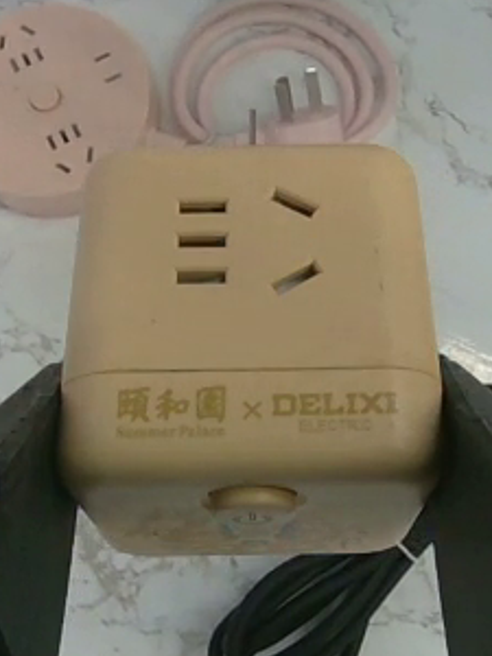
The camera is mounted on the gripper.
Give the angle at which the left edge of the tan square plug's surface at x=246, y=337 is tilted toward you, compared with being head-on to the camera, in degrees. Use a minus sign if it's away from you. -3
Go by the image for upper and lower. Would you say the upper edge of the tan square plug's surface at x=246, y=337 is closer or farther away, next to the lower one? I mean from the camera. Farther away
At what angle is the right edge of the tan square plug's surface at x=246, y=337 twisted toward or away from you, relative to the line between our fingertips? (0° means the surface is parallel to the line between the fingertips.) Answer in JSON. {"direction": "toward", "degrees": 1}
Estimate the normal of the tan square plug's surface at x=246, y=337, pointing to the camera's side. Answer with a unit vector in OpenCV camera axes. [-0.04, -0.45, -0.89]
